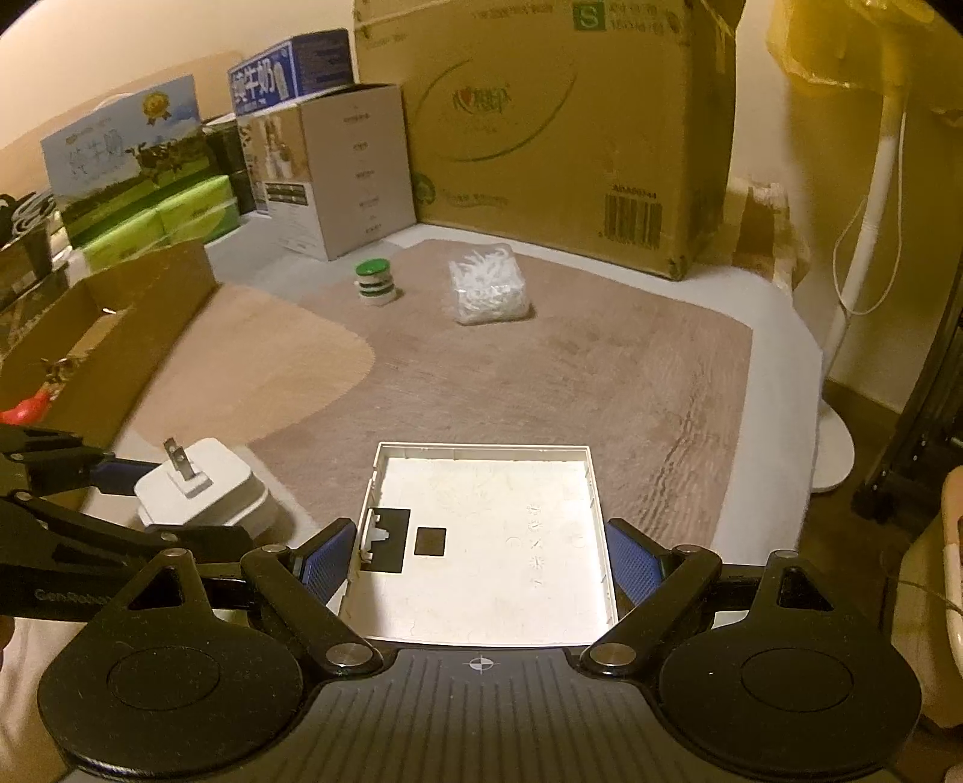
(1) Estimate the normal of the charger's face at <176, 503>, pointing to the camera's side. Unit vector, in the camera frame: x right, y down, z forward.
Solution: [0.04, -0.84, -0.55]
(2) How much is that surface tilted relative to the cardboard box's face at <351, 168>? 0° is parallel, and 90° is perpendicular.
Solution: 90°.
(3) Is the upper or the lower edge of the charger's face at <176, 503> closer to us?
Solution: The lower edge.
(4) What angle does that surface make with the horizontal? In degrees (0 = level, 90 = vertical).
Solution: 10°.
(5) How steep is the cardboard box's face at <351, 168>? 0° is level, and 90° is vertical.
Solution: 89°.
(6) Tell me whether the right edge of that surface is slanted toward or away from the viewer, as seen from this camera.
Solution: Away from the viewer.
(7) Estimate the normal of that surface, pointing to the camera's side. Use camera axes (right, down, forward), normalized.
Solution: [0.75, 0.39, -0.54]
